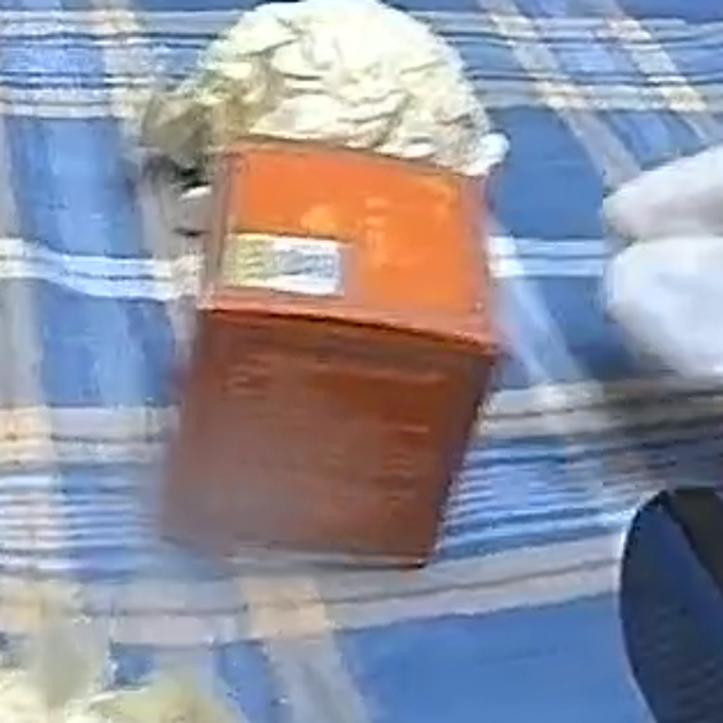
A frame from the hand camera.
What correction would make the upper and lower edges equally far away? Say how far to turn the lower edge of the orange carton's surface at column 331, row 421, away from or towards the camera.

turn it 39 degrees towards the camera

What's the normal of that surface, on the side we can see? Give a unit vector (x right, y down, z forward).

x=0.03, y=0.59, z=-0.81

